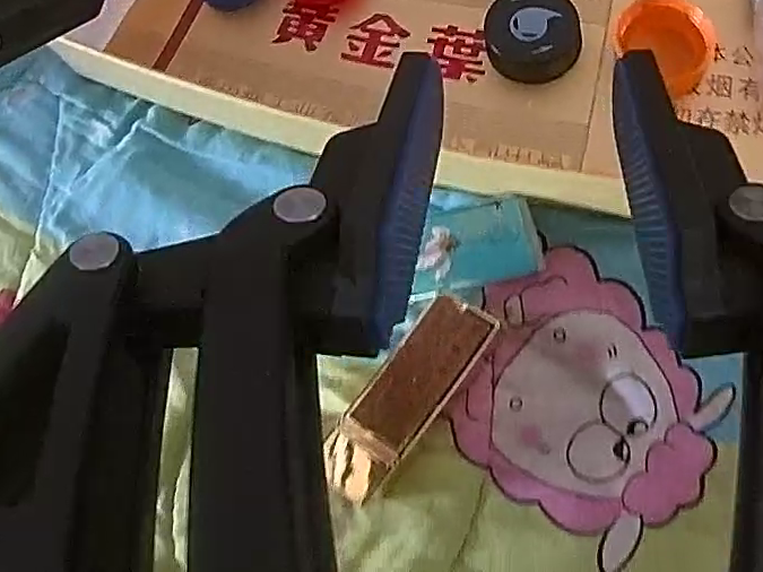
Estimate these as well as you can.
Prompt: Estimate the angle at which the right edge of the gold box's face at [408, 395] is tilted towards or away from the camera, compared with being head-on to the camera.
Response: 12° towards.

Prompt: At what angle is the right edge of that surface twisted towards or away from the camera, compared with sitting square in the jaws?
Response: 3° towards.

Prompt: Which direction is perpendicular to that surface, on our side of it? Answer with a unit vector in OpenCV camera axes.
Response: (-0.24, -0.20, -0.95)

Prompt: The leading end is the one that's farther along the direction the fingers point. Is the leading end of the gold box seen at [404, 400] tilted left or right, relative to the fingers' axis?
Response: Right.

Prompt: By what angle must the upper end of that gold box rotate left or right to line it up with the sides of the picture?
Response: Turn it 36° left.

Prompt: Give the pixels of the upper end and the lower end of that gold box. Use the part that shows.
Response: [472, 303] and [333, 493]

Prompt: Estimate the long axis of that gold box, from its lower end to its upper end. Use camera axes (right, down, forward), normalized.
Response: (0.57, -0.82, 0.02)

